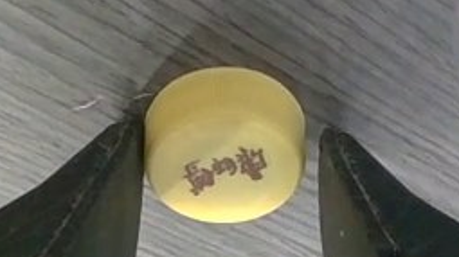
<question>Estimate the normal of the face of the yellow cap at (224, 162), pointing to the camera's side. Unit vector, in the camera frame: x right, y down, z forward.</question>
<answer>(-0.01, 0.54, -0.84)</answer>
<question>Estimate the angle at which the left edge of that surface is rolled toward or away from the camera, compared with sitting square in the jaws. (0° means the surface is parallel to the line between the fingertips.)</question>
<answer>0 degrees</answer>
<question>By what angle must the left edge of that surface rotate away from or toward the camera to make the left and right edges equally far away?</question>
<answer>turn it toward the camera by 1 degree</answer>
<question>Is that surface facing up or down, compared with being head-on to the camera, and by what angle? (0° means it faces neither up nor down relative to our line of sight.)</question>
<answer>down by 35 degrees</answer>
